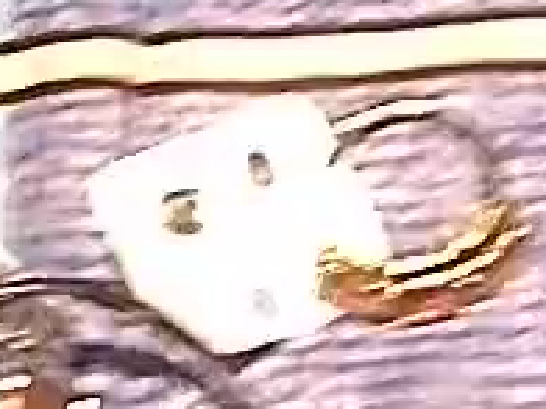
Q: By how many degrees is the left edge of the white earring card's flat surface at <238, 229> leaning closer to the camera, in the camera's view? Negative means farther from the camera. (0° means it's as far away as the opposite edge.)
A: -3
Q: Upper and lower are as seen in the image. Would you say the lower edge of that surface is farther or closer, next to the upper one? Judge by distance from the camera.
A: Closer.
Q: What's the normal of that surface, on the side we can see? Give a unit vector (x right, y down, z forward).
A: [-0.04, -0.33, -0.94]
